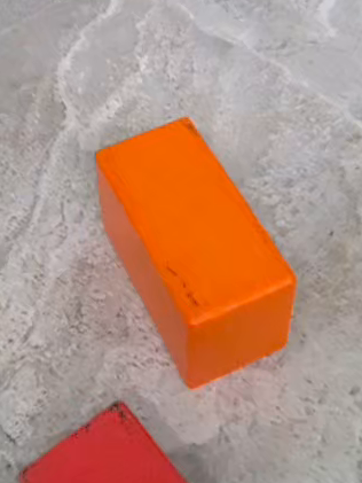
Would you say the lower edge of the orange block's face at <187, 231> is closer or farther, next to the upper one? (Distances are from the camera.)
Closer.

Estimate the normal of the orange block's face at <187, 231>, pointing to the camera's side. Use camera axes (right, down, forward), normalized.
x=-0.04, y=-0.62, z=-0.78

